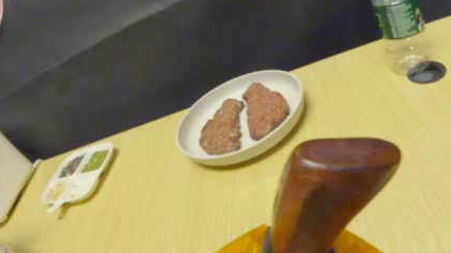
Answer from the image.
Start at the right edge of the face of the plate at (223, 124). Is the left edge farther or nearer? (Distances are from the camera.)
farther
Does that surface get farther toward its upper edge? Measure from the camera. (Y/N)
Y
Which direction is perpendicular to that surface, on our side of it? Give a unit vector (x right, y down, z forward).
[-0.49, -0.69, -0.53]
